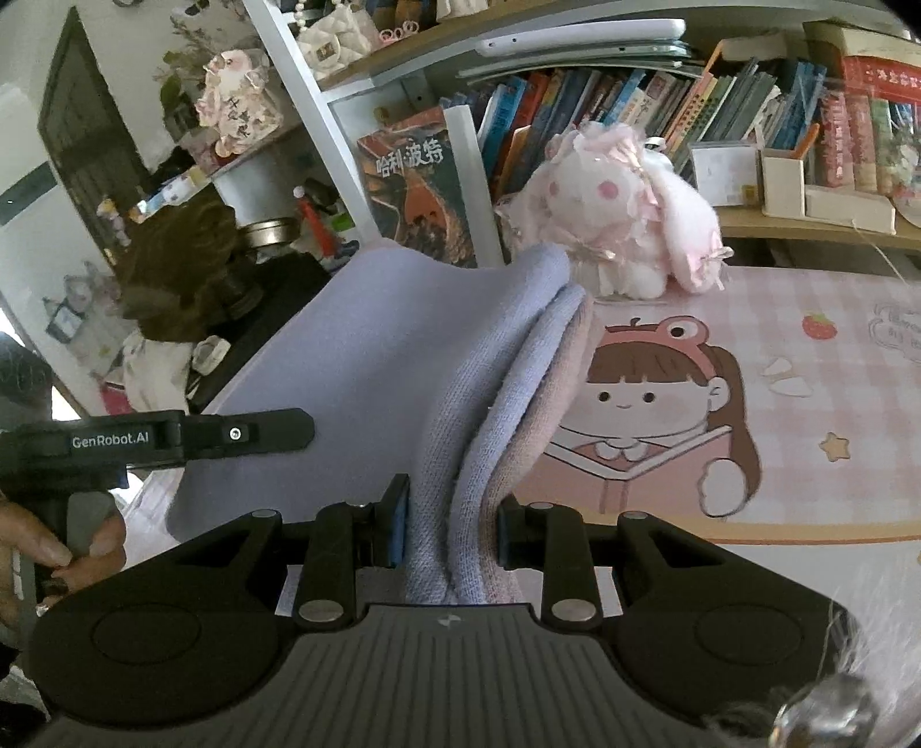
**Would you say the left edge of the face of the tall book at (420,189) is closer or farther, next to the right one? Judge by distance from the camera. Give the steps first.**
Normal (right, down, forward): [-0.64, 0.46, -0.61]
Result: Farther.

